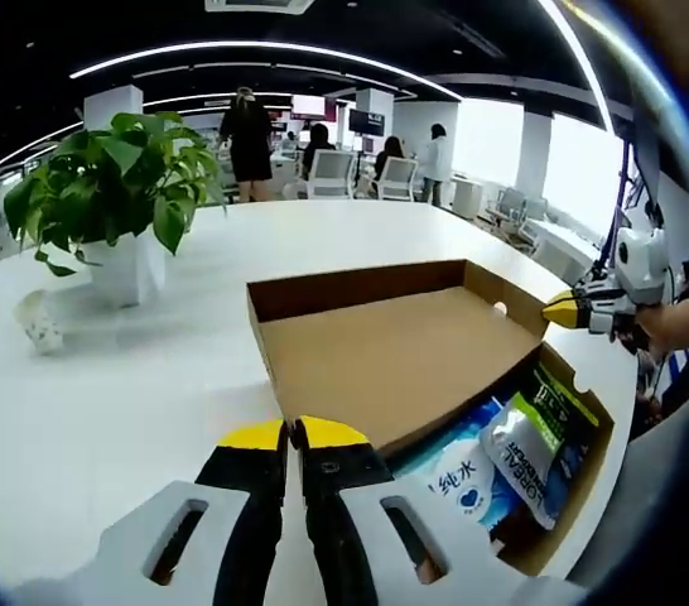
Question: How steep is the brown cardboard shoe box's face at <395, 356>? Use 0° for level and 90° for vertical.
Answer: 4°.

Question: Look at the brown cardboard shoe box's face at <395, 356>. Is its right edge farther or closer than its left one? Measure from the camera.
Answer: Farther.

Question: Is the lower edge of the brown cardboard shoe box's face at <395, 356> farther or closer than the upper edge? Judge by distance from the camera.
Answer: Closer.

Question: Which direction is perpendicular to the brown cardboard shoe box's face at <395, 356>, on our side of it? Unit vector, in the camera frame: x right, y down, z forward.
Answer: [0.10, -0.85, -0.52]

